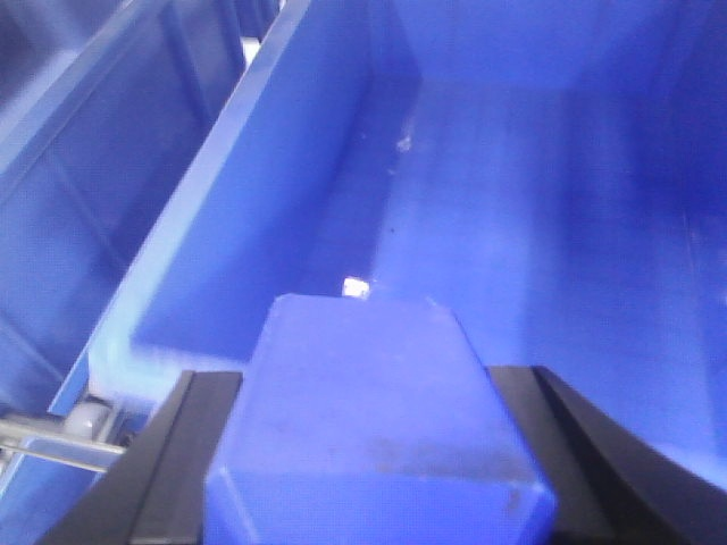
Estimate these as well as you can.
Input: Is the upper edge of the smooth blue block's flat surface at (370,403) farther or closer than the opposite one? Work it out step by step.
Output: Normal (right, down, forward): x=0.03, y=-0.93, z=-0.37
Result: Farther.
